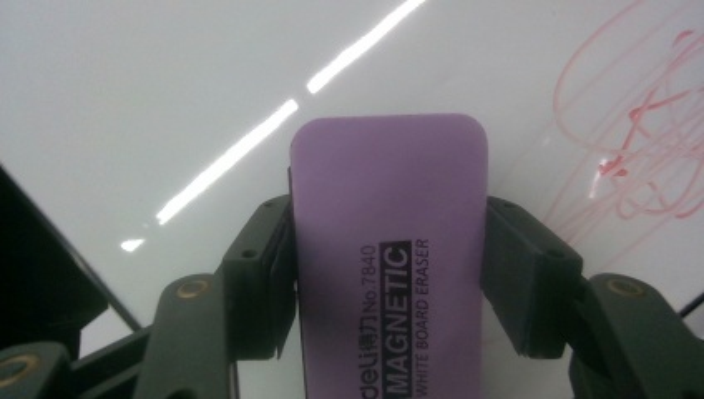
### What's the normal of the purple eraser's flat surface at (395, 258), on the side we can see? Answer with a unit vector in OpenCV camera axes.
x=0.04, y=0.05, z=-1.00

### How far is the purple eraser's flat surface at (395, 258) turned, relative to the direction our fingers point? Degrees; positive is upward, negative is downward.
15

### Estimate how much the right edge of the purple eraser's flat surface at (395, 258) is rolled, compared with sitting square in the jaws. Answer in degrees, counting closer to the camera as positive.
-2

